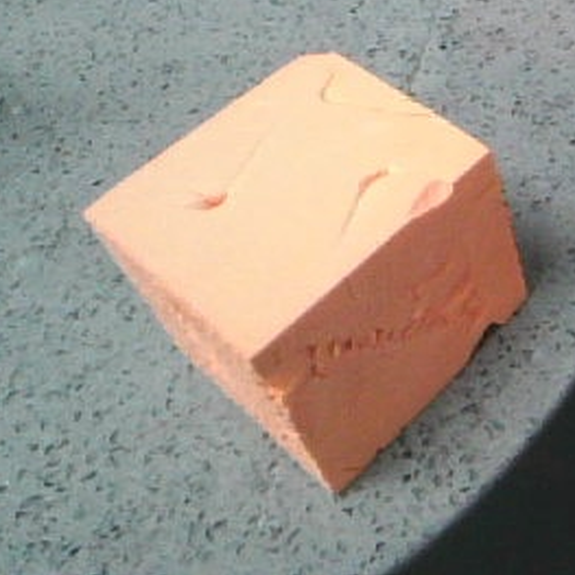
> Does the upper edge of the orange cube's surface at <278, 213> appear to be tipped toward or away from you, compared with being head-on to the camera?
away
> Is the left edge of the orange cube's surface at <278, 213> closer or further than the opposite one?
further
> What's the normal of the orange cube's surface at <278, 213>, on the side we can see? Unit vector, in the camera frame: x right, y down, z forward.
x=-0.30, y=-0.56, z=-0.78
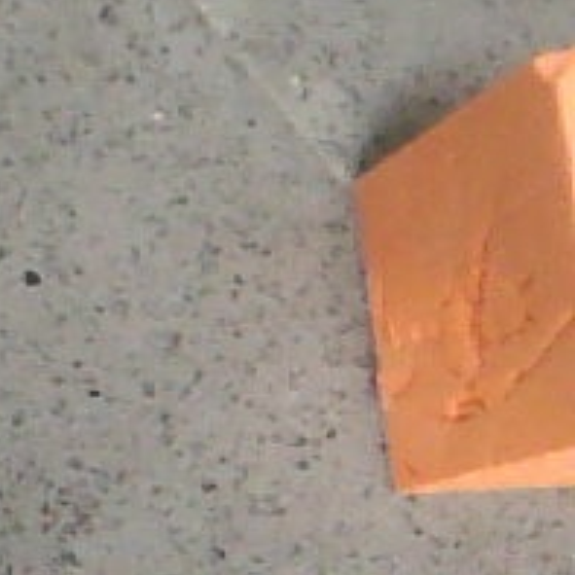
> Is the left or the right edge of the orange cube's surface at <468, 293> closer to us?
right
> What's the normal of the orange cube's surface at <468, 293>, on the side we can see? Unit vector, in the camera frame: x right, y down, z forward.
x=-0.90, y=0.03, z=-0.44
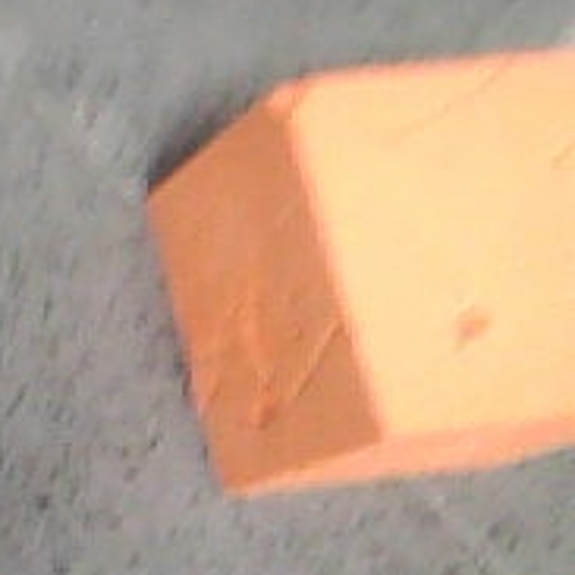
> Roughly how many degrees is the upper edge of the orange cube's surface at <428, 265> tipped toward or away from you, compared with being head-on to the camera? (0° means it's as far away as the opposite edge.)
away by 19°
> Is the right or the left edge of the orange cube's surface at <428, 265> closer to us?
left
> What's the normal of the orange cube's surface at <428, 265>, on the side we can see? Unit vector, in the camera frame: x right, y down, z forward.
x=0.44, y=-0.27, z=-0.85
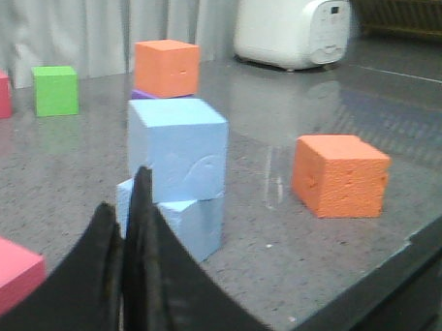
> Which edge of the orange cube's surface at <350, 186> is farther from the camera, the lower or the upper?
lower
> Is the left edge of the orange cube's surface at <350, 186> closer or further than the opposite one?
closer
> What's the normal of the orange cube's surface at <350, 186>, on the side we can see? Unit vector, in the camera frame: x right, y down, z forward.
x=0.24, y=0.42, z=-0.88
